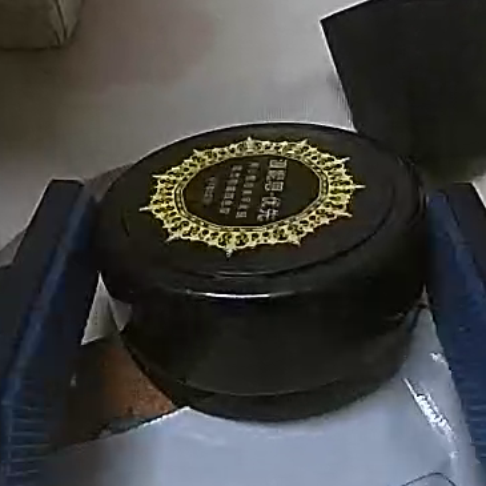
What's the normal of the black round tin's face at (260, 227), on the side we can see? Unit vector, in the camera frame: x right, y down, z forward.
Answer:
[-0.07, -0.76, -0.65]
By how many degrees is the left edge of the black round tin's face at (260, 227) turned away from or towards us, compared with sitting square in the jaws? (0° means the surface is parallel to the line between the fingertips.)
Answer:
Away from us by 3°
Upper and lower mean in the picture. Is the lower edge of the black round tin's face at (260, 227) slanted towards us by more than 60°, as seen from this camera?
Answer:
Nope
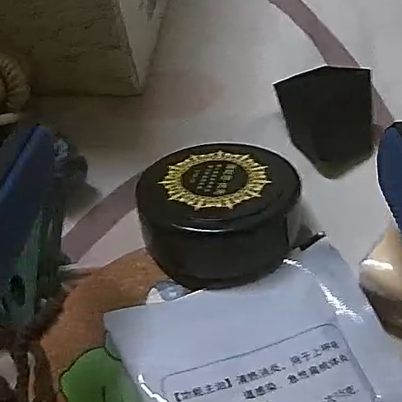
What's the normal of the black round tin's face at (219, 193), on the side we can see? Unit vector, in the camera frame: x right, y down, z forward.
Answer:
[-0.10, -0.77, -0.62]
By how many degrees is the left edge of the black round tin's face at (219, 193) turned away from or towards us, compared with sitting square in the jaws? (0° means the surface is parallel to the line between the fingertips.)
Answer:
Away from us by 5°
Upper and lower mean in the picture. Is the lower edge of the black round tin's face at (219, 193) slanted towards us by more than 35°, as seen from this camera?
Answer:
Yep
